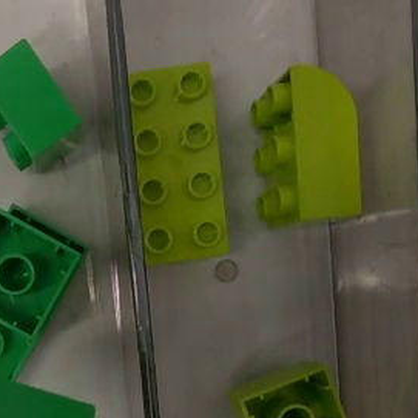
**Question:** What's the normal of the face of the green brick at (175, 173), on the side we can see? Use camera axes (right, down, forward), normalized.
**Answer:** [0.28, -0.13, -0.95]

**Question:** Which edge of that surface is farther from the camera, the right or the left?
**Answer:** The right edge.

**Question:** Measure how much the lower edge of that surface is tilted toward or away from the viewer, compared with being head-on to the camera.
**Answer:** Toward the viewer by 11 degrees.

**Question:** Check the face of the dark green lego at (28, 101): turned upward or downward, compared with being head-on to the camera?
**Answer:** Upward.

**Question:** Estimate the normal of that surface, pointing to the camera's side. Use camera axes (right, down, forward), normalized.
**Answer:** [0.24, -0.15, -0.96]

